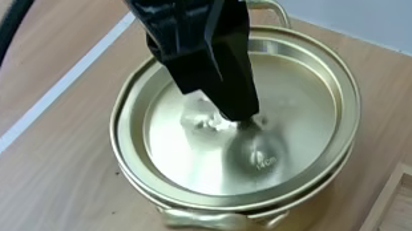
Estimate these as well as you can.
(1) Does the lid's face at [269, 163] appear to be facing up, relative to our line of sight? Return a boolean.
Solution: true
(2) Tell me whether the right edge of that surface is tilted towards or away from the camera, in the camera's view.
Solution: towards
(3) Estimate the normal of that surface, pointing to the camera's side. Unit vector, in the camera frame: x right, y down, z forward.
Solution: (-0.21, -0.72, -0.66)
